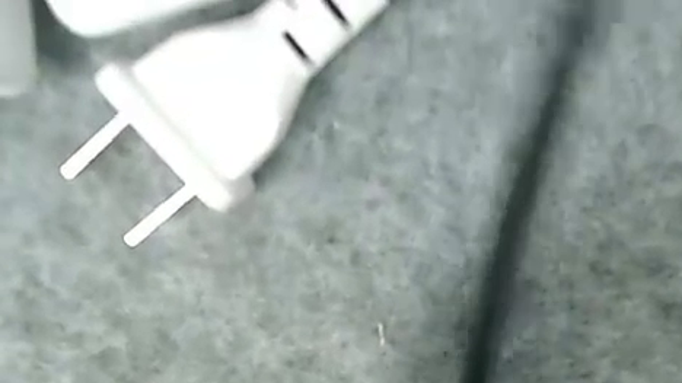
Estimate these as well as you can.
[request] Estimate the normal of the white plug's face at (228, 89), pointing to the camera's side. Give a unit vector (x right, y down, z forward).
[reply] [-0.04, 0.10, -0.99]
